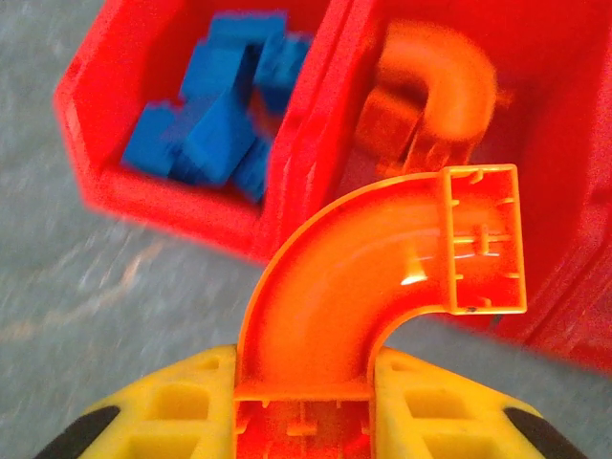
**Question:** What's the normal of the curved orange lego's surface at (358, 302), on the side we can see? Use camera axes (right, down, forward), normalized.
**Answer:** (-0.04, -0.07, -1.00)

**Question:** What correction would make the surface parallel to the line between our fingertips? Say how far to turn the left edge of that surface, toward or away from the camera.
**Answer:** Turn it toward the camera by 2°

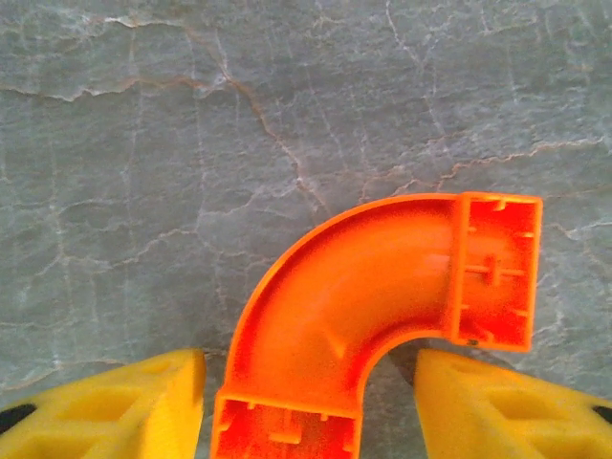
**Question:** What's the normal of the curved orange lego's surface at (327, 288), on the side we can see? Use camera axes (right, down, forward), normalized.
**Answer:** (-0.21, -0.13, -0.97)

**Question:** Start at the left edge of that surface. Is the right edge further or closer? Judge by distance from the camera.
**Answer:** Closer

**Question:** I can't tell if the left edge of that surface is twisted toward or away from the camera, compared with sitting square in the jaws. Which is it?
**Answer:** Away from the camera

